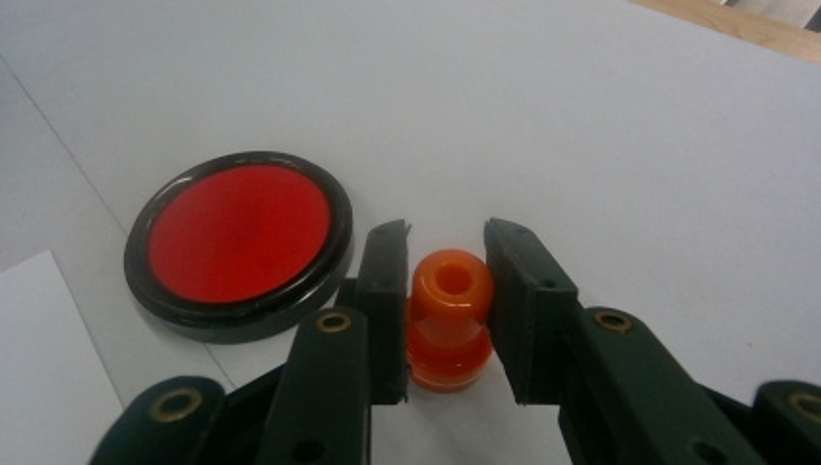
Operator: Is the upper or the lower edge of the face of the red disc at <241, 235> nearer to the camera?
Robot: lower
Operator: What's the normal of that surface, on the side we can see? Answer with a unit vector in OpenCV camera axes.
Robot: [0.01, -0.63, -0.78]
